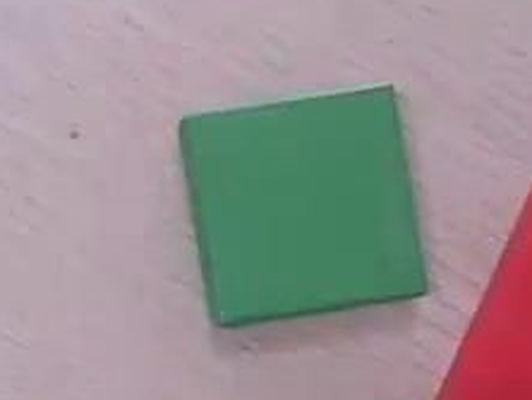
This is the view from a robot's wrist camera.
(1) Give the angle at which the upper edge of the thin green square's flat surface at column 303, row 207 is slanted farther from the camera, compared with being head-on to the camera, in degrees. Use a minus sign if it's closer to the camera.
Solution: 6
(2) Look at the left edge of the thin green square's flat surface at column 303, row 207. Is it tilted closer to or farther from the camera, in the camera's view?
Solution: Closer.
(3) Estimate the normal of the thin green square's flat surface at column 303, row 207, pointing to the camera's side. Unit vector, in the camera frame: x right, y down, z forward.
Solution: [0.16, -0.11, -0.98]
